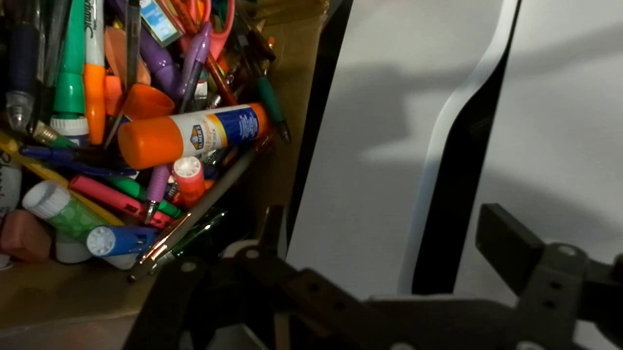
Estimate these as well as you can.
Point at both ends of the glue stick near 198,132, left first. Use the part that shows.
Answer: 120,148 and 268,118
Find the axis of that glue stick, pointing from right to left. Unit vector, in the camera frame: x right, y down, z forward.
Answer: [-0.66, 0.26, -0.70]
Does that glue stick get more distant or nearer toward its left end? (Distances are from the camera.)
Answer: Nearer.
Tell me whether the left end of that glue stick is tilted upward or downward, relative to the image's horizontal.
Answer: Downward.
